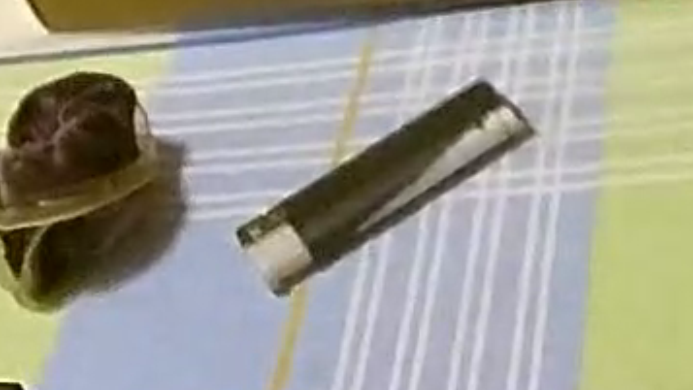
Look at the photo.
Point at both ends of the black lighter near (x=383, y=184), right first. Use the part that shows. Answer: (x=515, y=98) and (x=252, y=269)
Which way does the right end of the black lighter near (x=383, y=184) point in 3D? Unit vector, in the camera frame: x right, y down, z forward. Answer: (0.83, -0.54, 0.13)
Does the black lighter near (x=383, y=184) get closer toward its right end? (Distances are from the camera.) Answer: No.
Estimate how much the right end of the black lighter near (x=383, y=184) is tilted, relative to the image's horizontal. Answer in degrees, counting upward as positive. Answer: 33
